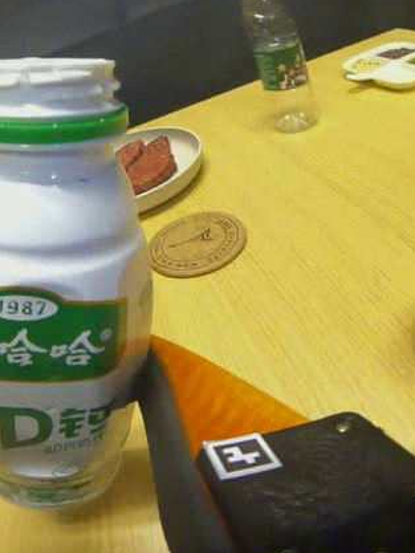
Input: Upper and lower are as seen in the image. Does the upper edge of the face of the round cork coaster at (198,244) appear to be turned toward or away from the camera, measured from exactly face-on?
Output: Away from the camera.
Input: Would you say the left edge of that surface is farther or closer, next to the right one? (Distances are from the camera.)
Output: Farther.
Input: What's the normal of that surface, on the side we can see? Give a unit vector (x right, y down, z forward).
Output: [-0.23, -0.73, -0.64]
